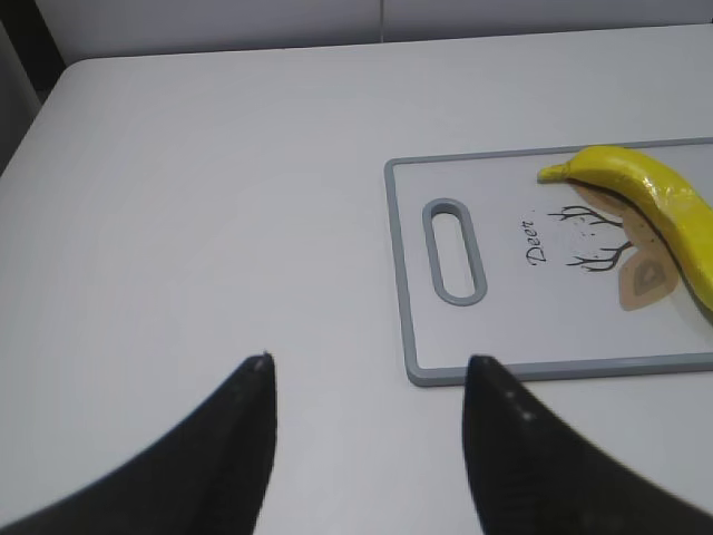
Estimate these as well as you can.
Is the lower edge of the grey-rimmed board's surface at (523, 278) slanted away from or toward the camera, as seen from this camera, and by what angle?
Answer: 38° toward the camera
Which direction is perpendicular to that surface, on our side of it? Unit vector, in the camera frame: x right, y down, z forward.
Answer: x=-0.07, y=-0.62, z=-0.78
